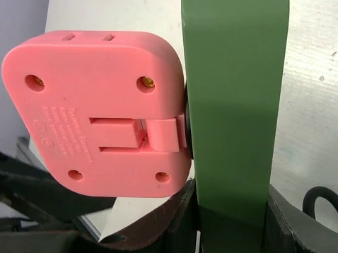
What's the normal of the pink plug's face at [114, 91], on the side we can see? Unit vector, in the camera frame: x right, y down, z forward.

[-0.17, 0.49, -0.85]

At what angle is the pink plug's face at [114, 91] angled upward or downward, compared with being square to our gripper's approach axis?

Up by 15°

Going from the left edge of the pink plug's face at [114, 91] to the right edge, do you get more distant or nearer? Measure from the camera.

Nearer

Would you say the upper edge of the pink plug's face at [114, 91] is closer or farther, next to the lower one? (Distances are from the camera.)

Closer

